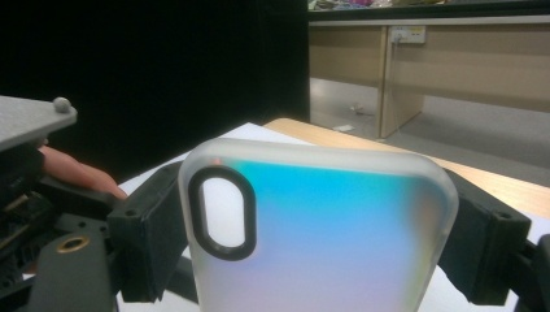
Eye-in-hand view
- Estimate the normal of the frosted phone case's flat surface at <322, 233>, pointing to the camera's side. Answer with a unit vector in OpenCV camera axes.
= (-0.09, 0.38, -0.92)
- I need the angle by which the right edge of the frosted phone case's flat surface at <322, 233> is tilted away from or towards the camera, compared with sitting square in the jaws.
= Towards by 5°
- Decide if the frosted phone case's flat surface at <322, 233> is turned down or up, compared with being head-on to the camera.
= Down
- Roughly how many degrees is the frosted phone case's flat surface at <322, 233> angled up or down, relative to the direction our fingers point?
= Down by 5°
